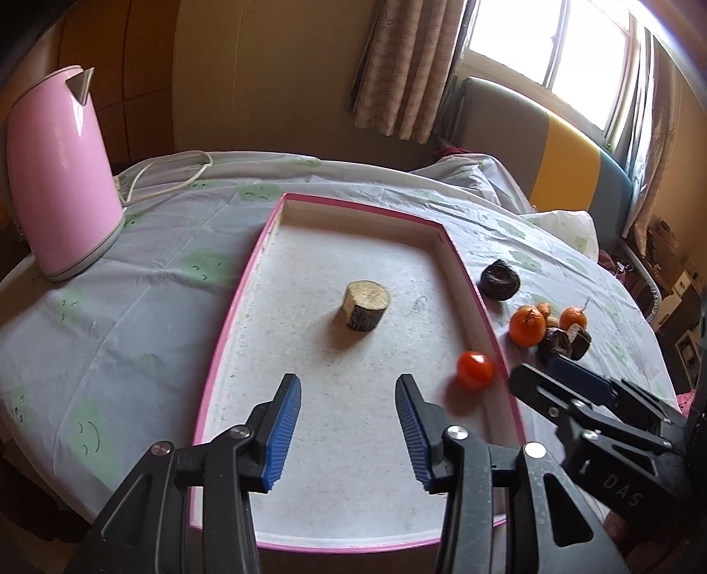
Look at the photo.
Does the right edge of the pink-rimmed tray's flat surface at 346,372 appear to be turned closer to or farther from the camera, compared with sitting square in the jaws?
Farther.
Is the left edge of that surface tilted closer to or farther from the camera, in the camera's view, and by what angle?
12° closer.
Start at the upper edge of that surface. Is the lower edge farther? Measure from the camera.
No.
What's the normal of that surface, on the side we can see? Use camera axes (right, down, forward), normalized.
x=0.21, y=-0.71, z=-0.67
